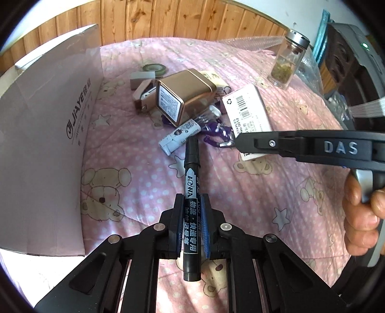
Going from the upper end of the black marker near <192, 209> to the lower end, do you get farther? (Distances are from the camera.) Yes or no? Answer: No
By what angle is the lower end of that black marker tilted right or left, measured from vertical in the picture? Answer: 0°
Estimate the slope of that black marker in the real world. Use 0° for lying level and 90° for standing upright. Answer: 2°
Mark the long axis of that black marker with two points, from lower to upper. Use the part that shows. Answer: <191, 281> and <192, 135>
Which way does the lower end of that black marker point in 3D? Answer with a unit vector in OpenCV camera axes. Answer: x=0.00, y=0.82, z=-0.57
